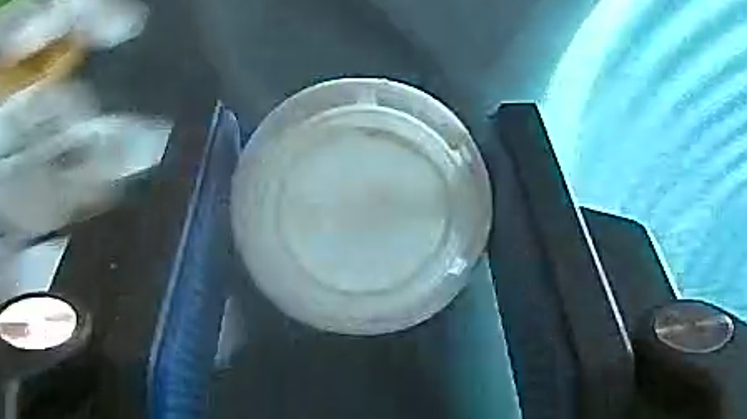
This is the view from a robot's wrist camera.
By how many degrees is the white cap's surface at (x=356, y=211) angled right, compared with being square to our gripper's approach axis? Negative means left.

-6

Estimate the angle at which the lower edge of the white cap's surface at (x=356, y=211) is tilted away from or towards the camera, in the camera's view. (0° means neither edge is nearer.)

0 degrees

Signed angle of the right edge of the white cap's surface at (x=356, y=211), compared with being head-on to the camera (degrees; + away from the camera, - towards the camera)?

-4

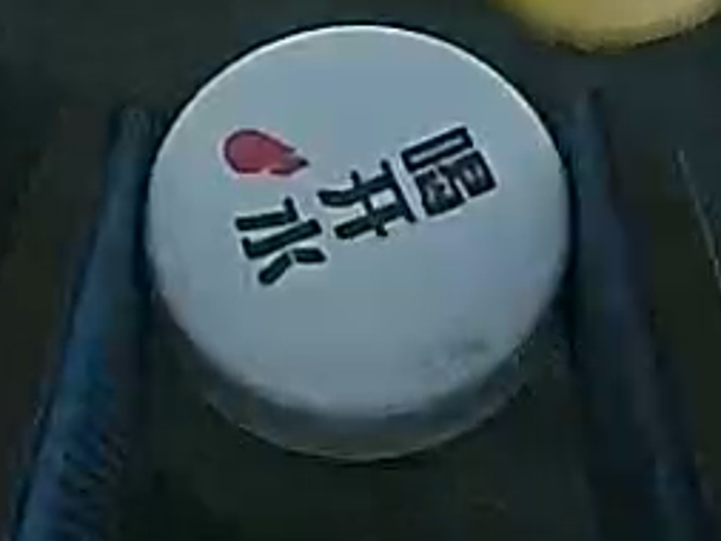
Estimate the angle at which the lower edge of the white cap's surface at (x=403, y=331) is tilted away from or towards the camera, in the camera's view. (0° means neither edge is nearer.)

towards by 25 degrees

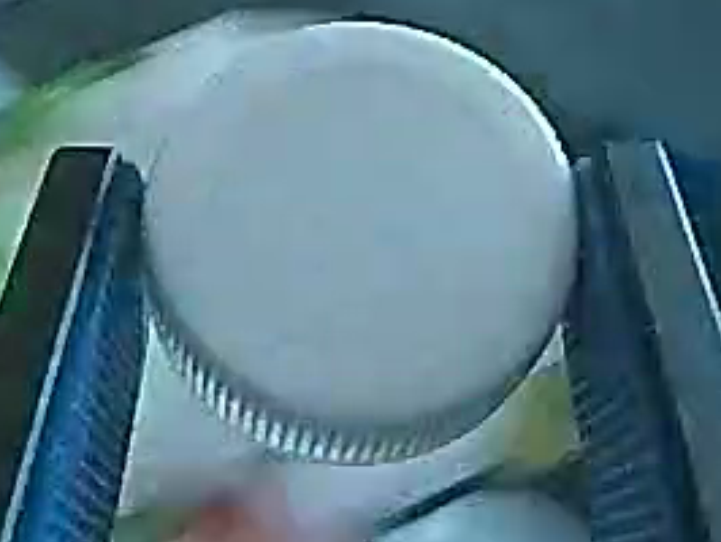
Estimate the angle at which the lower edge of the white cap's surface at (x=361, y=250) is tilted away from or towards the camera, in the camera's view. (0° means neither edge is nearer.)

towards by 15 degrees

